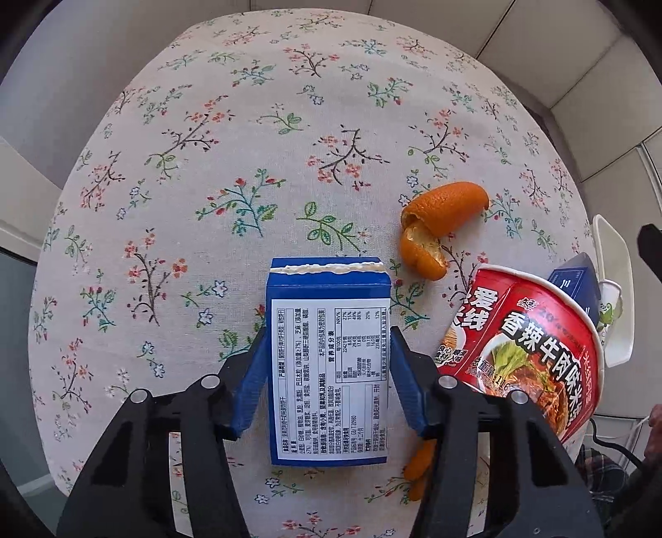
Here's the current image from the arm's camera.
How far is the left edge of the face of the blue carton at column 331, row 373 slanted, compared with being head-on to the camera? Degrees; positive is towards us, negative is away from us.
3
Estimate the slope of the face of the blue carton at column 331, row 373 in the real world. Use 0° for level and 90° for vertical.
5 degrees.
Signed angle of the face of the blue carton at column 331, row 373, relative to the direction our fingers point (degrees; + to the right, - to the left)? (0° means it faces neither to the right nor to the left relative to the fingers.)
2
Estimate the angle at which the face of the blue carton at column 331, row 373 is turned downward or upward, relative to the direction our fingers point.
Up by 28 degrees.
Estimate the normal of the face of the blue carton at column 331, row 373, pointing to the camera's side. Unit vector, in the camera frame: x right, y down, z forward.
x=0.05, y=-0.23, z=-0.97
